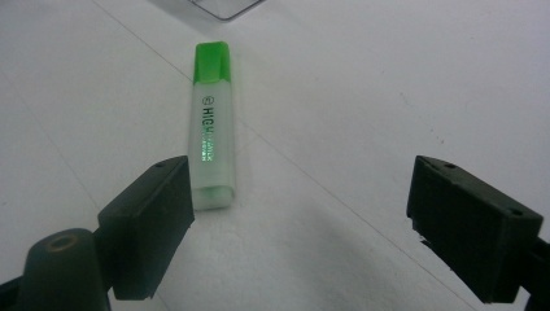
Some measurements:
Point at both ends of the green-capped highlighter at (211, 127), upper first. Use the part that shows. (212, 41) and (210, 209)
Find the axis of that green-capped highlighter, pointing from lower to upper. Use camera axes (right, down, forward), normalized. x=-0.11, y=-0.85, z=0.52
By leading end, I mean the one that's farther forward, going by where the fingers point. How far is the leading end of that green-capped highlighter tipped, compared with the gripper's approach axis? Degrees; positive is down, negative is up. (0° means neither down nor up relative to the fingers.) -41
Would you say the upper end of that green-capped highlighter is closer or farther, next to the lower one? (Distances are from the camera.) Farther
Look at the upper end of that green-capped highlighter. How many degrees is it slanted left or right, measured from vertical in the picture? 1 degree right
